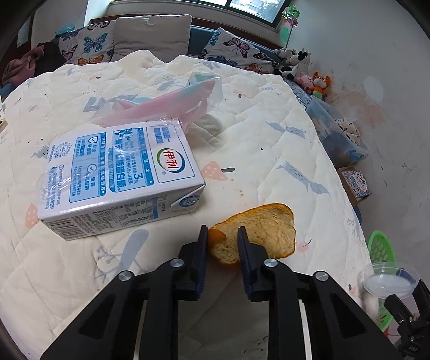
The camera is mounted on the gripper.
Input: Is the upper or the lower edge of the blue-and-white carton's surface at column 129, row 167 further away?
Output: the upper edge
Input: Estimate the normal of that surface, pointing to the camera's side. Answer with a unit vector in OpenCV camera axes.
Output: [0.28, -0.56, -0.78]
